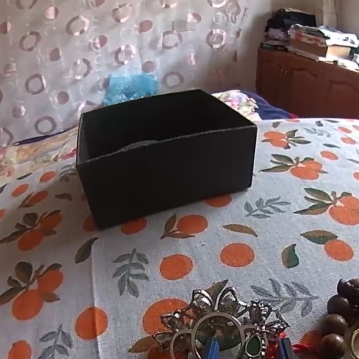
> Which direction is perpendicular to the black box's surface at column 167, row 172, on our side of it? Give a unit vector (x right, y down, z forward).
[0.29, 0.49, -0.82]
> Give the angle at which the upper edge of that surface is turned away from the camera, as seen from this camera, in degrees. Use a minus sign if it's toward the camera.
-29
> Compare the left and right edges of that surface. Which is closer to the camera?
Left.
